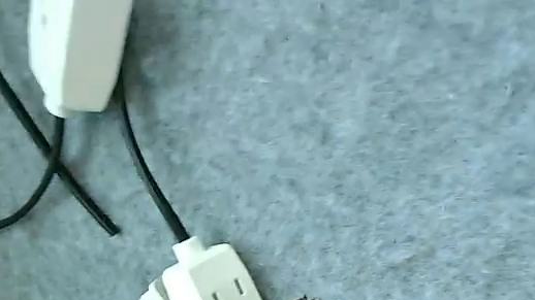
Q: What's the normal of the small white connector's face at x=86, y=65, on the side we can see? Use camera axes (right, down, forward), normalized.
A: [0.06, 0.60, -0.79]
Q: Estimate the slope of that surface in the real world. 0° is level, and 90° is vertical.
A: 33 deg.
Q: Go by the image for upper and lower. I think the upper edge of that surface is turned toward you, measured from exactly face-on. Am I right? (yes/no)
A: Yes.
